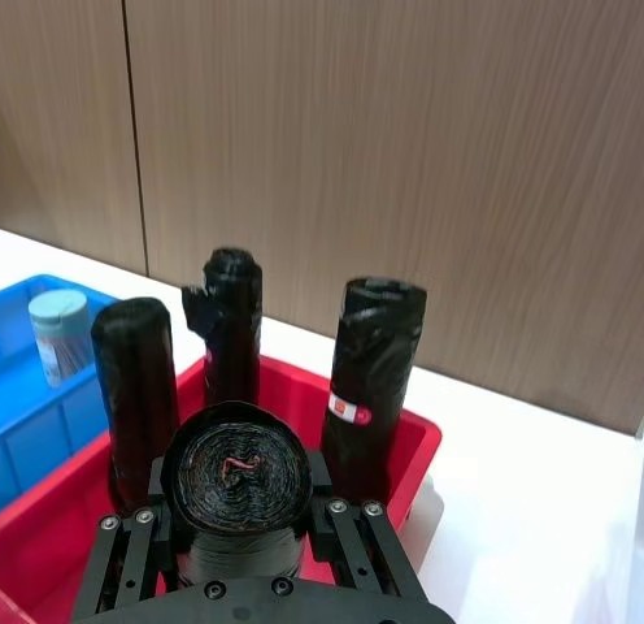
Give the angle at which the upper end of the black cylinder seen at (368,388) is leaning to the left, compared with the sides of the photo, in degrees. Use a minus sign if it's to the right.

-12

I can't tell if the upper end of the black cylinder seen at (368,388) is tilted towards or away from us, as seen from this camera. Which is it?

Towards us.

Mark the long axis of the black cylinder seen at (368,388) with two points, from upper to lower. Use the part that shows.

(391,280) and (345,500)

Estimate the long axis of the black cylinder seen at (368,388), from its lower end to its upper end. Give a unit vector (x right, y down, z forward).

(0.14, -0.92, -0.37)

